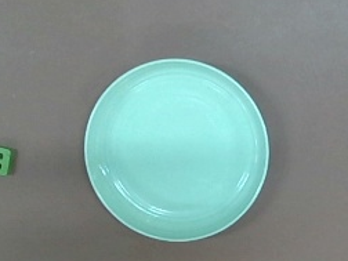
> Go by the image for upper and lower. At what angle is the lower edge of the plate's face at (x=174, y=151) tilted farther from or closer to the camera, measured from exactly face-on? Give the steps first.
Normal (right, down, forward): (-0.13, 0.10, -0.99)
Result: Farther by 8°.
